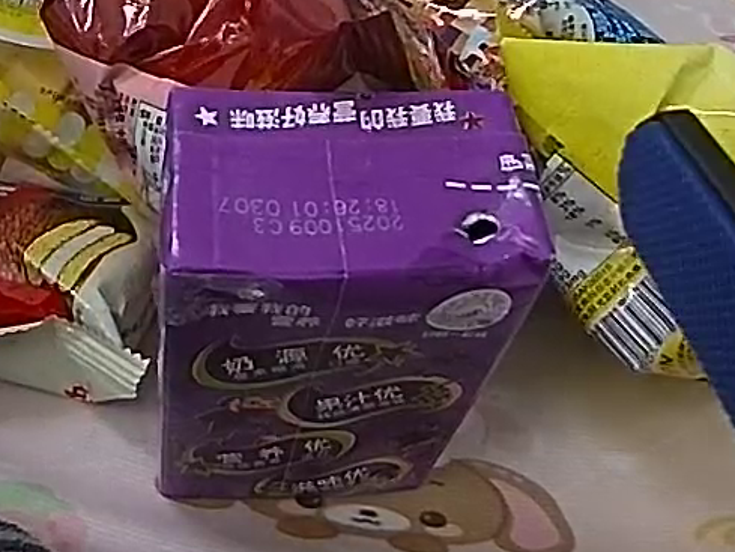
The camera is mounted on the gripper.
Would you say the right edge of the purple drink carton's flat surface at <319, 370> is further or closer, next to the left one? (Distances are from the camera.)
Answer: further
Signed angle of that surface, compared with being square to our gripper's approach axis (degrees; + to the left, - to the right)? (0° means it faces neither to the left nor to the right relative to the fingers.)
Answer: 0
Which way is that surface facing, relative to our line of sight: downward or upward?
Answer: down
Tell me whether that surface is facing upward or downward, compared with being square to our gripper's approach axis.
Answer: down
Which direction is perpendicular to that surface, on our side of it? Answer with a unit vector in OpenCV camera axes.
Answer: (0.12, 0.81, -0.58)
